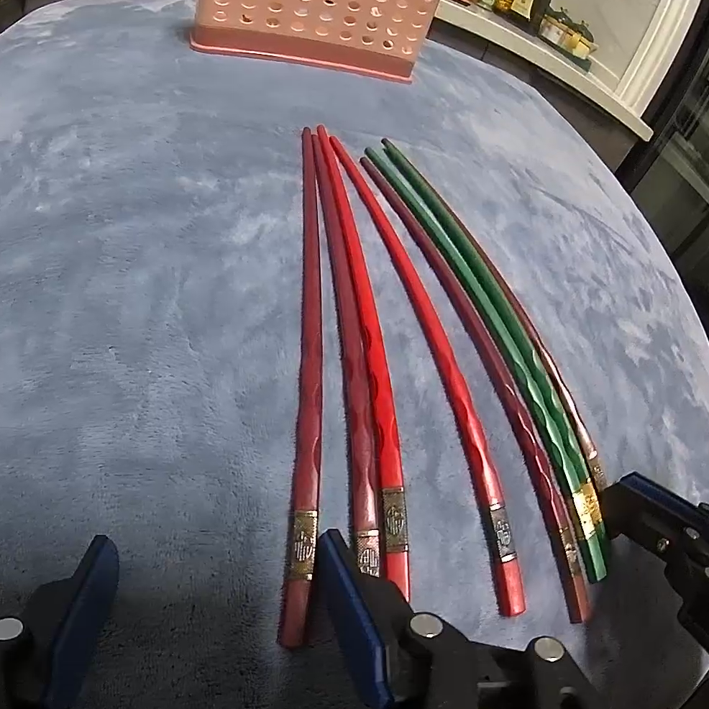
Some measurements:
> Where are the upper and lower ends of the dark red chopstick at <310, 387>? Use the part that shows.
<306, 127> and <291, 647>
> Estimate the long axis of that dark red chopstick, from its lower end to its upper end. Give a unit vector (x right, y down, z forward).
[-0.02, -0.84, 0.54]
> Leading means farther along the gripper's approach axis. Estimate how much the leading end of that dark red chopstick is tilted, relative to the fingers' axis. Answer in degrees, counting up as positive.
52
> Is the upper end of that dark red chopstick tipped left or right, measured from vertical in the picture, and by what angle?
2° right
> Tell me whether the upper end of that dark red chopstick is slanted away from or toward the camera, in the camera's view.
Away from the camera
